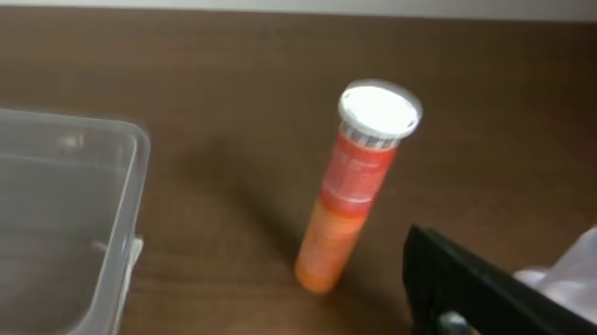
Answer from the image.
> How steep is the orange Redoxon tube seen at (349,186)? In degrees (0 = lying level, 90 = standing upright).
90°
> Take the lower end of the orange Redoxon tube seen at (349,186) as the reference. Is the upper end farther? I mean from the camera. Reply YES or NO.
NO
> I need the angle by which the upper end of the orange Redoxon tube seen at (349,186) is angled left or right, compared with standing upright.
0°
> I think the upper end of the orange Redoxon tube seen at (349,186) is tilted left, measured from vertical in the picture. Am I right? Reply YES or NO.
NO
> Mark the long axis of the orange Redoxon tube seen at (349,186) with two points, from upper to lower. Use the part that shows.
(388,83) and (309,290)
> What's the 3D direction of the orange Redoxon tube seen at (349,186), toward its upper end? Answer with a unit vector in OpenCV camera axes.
x=0.20, y=-0.71, z=-0.68
